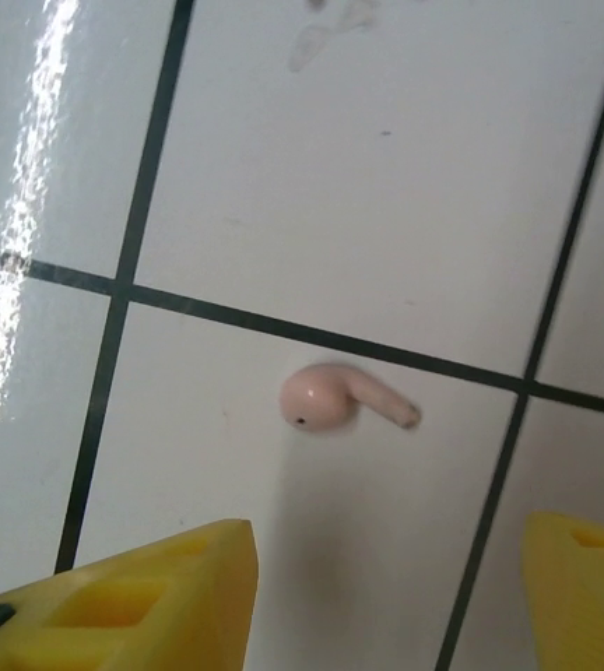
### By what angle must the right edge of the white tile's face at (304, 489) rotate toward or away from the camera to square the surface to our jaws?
turn it 9 degrees toward the camera

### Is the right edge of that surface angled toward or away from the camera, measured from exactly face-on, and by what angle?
2 degrees away from the camera

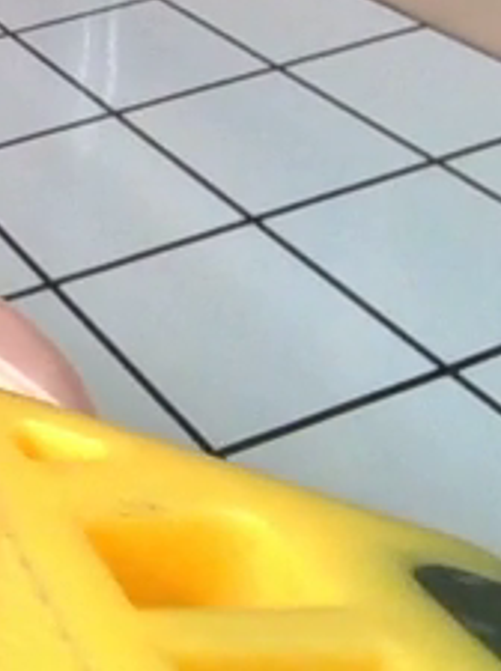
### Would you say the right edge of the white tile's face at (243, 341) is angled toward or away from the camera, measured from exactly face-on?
away from the camera

